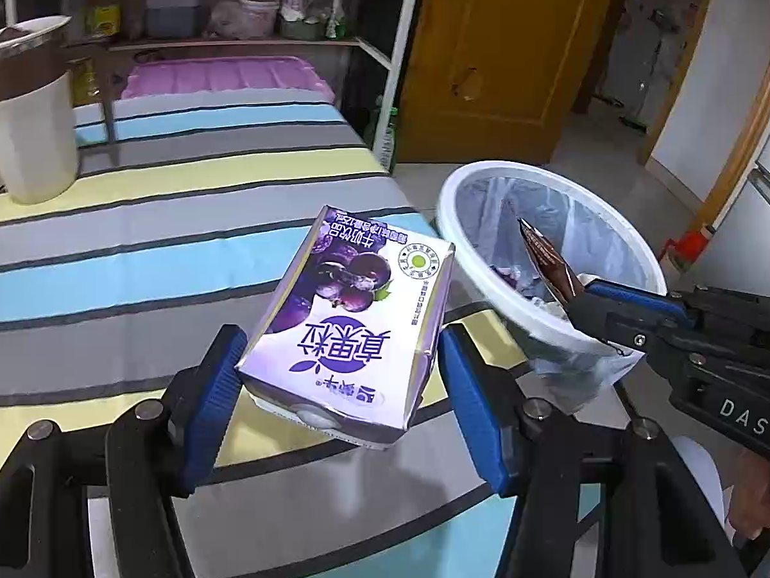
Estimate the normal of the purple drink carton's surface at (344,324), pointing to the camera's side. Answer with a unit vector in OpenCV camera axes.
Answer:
x=0.17, y=-0.54, z=-0.83
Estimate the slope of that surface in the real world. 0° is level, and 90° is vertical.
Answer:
10°
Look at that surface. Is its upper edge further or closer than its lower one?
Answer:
further
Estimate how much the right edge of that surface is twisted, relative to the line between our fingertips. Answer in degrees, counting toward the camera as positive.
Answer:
-4
